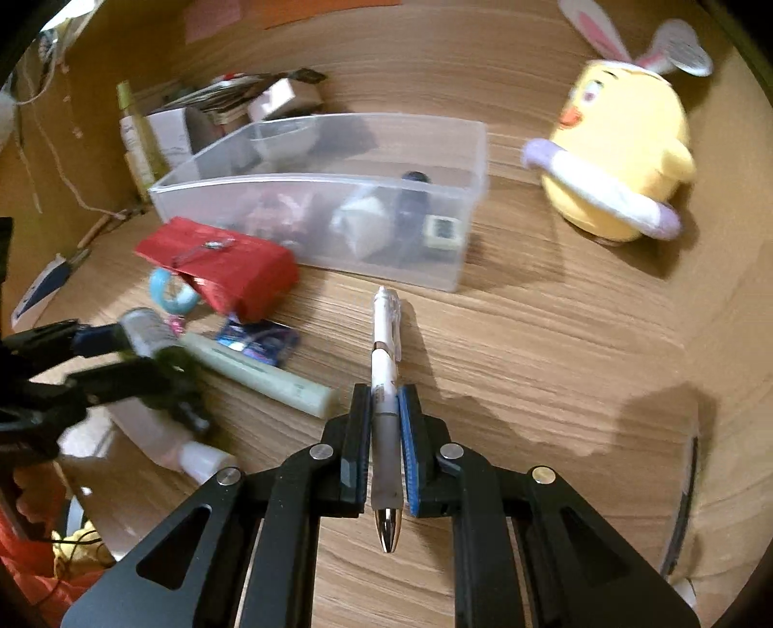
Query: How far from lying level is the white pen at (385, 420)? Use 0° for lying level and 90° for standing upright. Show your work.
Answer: Ends: upper (384, 286); lower (386, 552)
Axis, lower to upper (right, down, forward): (-0.01, -0.65, 0.76)
Up: (-0.04, -0.64, -0.77)
Result: 10 degrees
